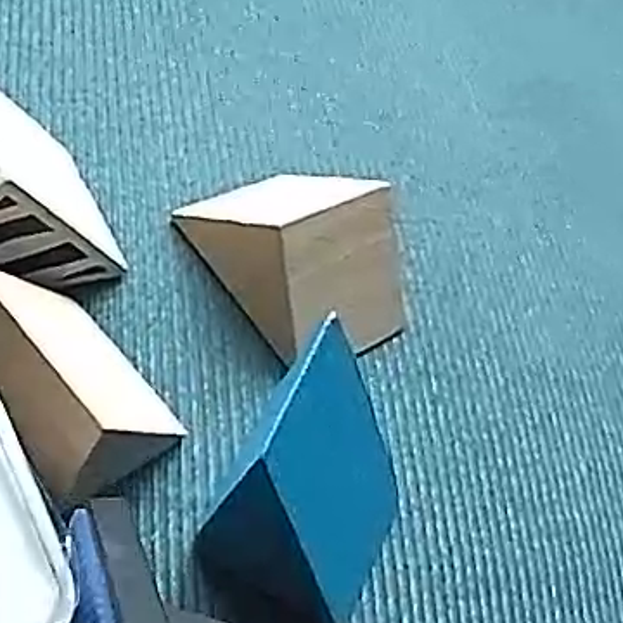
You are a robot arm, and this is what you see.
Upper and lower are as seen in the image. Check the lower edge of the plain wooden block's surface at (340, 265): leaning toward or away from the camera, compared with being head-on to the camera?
away from the camera
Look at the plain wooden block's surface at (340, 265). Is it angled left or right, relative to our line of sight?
right
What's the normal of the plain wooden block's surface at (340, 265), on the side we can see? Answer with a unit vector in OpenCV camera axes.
[0.70, 0.14, -0.70]
